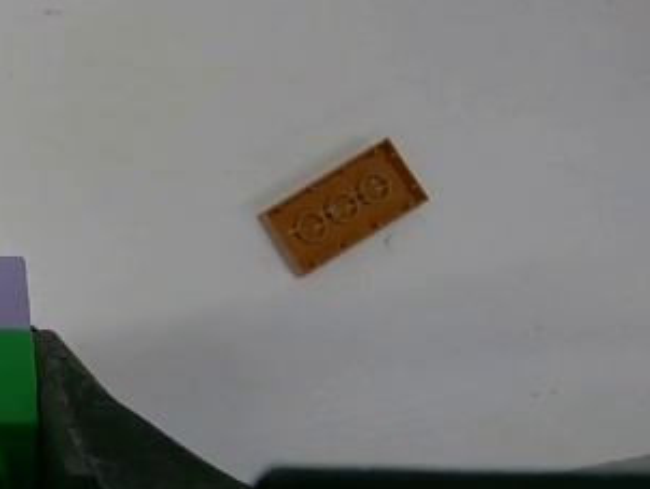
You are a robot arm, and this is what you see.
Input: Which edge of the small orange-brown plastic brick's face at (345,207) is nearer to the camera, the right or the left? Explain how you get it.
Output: Normal (right, down, forward): x=0.39, y=-0.06, z=-0.92
Result: Left.
